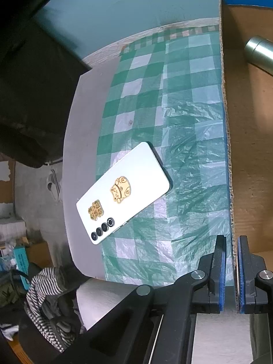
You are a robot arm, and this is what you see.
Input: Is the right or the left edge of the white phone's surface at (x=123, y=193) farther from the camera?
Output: the left edge
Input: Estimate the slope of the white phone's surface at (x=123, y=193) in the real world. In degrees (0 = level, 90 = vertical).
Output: 1°
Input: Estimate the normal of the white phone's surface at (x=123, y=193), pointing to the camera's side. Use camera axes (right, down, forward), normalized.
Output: x=-0.48, y=-0.07, z=-0.87
